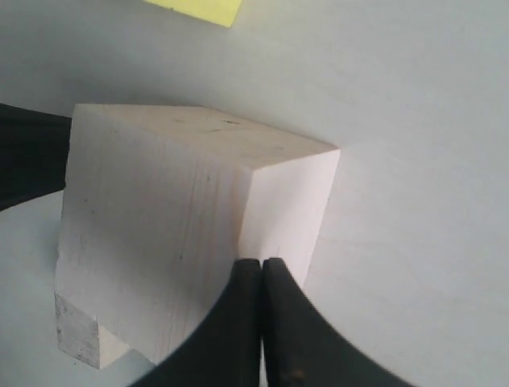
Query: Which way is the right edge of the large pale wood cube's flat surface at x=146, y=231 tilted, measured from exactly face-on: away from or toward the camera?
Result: Toward.
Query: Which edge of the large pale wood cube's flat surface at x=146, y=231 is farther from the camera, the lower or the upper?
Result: Lower.
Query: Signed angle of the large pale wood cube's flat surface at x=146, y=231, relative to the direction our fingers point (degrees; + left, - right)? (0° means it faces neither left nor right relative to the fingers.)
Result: 32
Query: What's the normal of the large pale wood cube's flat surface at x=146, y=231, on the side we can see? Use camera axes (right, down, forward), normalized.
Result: (-0.52, 0.16, -0.84)
